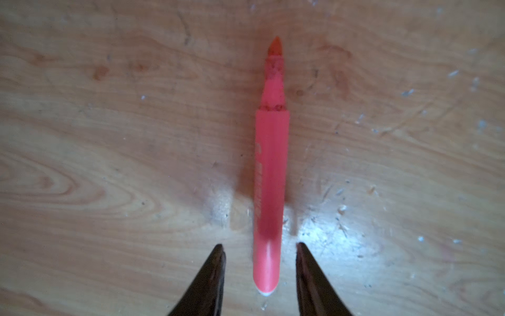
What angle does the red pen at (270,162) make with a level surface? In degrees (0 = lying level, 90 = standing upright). 5°
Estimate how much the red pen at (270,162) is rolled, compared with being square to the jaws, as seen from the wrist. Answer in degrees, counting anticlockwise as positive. -1
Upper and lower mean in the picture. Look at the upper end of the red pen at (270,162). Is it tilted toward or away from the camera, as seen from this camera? Toward
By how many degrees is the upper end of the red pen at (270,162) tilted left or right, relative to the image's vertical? Right by 2°
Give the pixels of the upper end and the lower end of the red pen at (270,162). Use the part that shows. (275,36) and (265,295)
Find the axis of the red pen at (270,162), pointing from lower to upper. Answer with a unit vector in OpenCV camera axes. [0.02, -0.97, -0.25]
